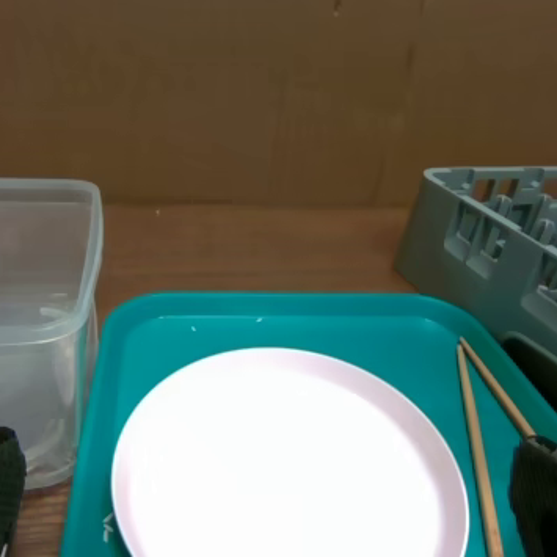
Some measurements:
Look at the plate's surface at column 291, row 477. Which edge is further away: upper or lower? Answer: Upper
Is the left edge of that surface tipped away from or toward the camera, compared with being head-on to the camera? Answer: Toward
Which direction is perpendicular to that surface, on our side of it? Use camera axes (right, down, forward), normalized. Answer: [0.12, -0.85, -0.52]
